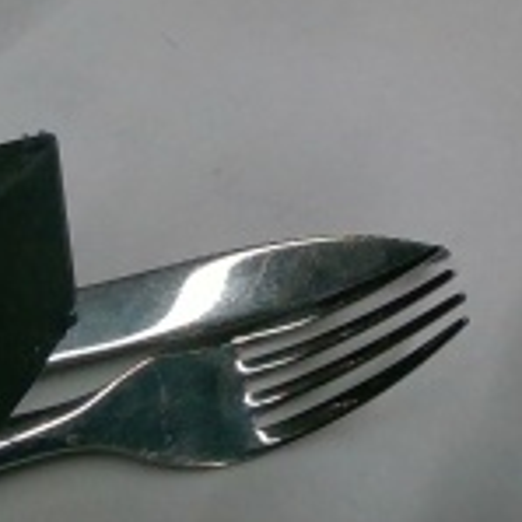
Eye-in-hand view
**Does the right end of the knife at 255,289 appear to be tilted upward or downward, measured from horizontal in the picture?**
upward

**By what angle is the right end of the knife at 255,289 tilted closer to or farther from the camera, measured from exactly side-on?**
4 degrees farther from the camera

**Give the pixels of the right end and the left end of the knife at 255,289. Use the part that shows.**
445,245 and 46,338

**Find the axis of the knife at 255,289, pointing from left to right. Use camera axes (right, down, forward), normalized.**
[0.97, -0.21, 0.09]

